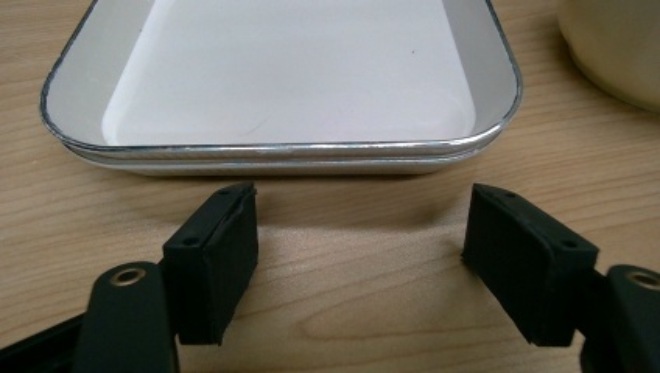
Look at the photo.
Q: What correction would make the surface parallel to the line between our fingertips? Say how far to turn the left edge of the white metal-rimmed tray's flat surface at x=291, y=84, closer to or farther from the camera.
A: turn it 1 degree closer to the camera
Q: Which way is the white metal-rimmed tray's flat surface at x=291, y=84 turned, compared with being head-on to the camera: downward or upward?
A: upward
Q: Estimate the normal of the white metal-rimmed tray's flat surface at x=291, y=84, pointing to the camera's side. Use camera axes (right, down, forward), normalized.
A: x=-0.01, y=-0.48, z=-0.87
